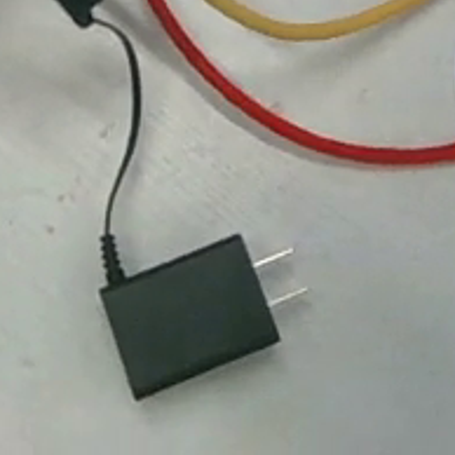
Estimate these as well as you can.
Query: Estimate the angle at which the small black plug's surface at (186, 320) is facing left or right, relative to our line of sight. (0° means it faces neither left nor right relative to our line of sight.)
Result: 1° right.
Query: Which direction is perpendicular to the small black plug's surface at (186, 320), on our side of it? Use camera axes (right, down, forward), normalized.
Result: [0.05, -0.13, -0.99]
